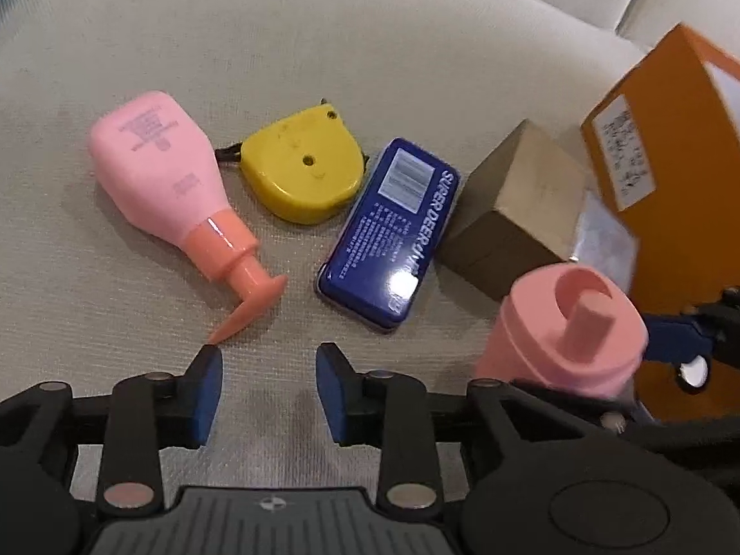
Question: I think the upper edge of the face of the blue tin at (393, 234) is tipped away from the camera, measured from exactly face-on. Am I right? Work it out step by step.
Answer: Normal (right, down, forward): x=0.32, y=-0.25, z=-0.91
Result: yes

